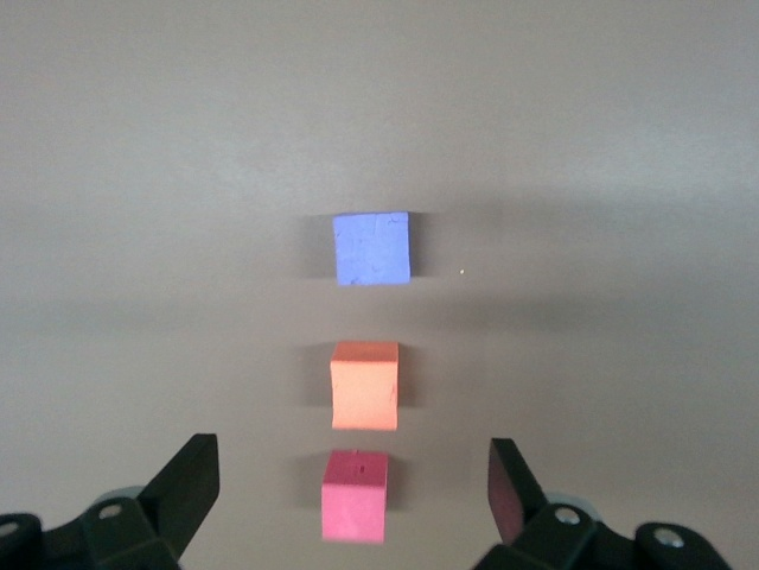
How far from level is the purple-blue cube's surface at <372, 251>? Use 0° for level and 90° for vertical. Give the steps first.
Normal (right, down, forward): [-0.05, 0.20, -0.98]
Up: [-0.05, 0.19, -0.98]
Result: 0°
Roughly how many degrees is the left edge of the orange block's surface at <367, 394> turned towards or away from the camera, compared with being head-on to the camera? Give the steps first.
Normal (right, down, forward): [-0.06, 0.18, -0.98]
Result: 5° away from the camera
